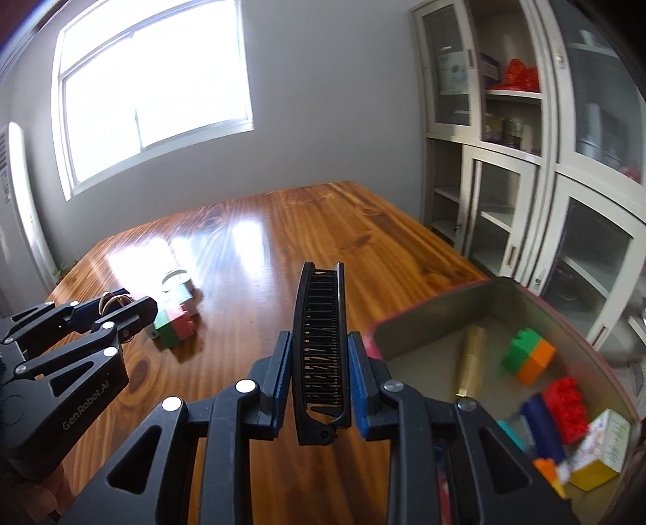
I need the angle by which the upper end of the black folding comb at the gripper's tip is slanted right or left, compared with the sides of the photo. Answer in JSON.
{"direction": "left", "degrees": 2}
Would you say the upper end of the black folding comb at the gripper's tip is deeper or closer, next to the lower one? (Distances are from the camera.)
deeper
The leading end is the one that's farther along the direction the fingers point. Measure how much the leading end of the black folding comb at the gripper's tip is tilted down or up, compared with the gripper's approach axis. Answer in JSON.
{"direction": "up", "degrees": 35}
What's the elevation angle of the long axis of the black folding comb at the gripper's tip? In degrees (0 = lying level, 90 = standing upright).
15°
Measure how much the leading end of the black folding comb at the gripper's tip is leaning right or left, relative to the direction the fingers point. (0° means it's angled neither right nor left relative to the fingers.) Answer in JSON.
{"direction": "left", "degrees": 2}
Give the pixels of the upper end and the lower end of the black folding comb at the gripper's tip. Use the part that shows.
<318, 262> and <323, 445>
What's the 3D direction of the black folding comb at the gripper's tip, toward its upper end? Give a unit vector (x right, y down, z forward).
(-0.03, -0.72, 0.69)
